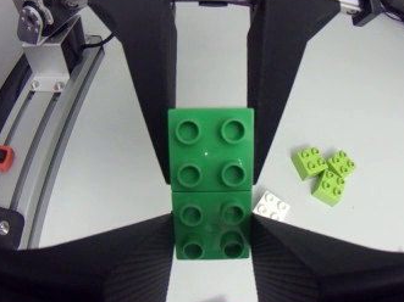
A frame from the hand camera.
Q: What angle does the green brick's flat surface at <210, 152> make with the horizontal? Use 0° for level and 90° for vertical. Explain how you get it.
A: Normal (right, down, forward): (-0.01, 0.17, -0.99)
Up: (0.10, -0.52, -0.85)
Result: 41°
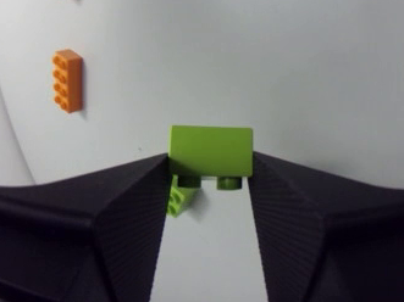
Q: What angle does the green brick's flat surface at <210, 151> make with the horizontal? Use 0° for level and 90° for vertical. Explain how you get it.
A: Normal (right, down, forward): (-0.03, -0.04, -1.00)
Up: (-0.59, 0.39, -0.70)
Result: 45°
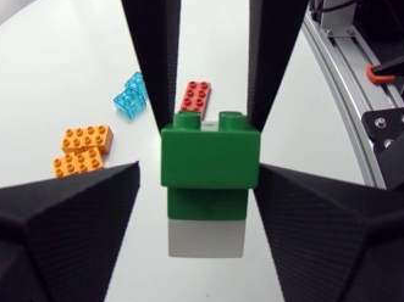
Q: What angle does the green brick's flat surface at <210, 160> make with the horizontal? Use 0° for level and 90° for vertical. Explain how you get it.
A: Normal (right, down, forward): (-0.01, 0.21, -0.98)
Up: (-0.11, -0.54, -0.83)
Result: 46°
